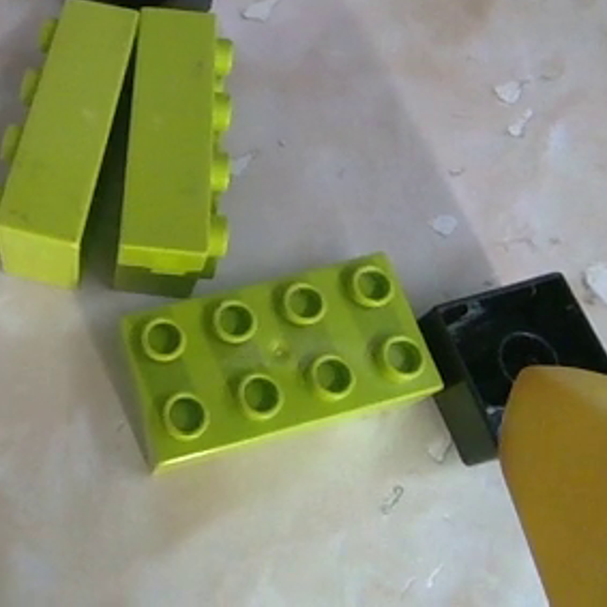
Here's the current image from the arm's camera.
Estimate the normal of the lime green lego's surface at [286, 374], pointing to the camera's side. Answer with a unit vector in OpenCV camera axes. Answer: x=0.24, y=-0.32, z=-0.92
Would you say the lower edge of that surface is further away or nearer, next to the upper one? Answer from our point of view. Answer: Nearer
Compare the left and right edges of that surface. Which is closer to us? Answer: Left
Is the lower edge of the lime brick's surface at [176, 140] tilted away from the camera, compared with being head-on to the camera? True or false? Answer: False
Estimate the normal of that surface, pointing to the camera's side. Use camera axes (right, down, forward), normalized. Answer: x=0.25, y=-0.29, z=-0.92
